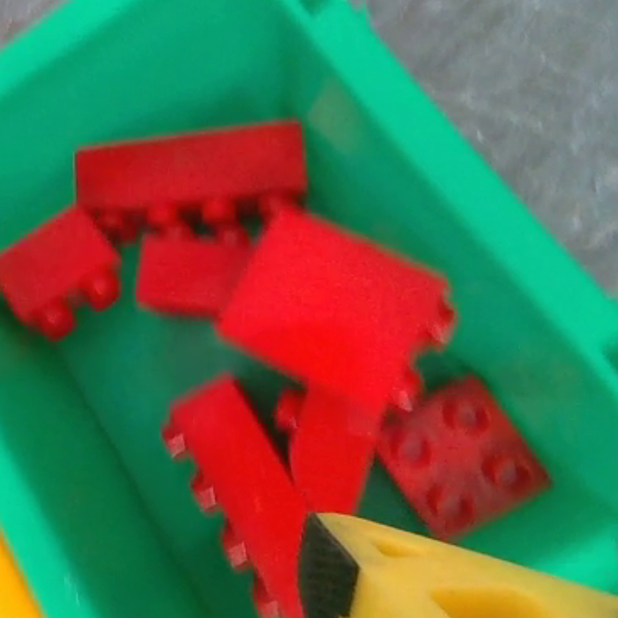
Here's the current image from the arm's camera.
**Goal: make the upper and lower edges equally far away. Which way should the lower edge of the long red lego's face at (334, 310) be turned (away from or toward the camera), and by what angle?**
turn it away from the camera by 4°

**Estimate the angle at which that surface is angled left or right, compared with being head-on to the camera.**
right by 3°

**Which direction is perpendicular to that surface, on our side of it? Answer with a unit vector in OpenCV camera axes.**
x=0.03, y=-0.07, z=-1.00

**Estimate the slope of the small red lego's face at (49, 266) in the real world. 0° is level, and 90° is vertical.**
3°

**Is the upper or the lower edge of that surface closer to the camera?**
lower

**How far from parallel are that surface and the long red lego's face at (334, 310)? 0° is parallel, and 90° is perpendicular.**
6°

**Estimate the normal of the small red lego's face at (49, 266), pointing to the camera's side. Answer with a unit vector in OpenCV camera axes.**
x=0.05, y=-0.17, z=-0.98

